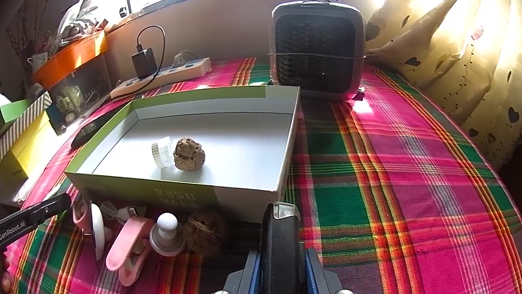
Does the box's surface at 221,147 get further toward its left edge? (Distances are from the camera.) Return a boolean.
true
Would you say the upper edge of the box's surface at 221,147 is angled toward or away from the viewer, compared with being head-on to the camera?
away
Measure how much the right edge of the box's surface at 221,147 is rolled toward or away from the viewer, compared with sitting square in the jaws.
2° toward
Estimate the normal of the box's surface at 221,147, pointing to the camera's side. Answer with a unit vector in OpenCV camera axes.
[-0.09, -0.78, -0.61]
